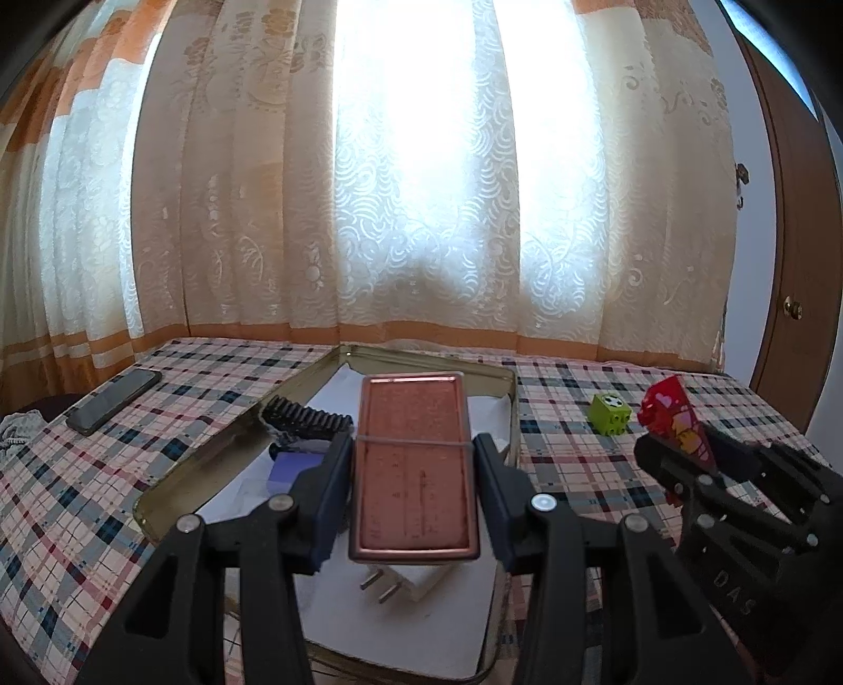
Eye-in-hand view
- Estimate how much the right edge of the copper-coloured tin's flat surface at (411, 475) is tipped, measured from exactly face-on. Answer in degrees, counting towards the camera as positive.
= 2
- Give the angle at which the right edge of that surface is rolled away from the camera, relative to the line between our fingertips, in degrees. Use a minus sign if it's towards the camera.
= -2
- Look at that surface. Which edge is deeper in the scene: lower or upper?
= upper
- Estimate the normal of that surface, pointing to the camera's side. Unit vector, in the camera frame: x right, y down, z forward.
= [0.00, -0.69, -0.72]
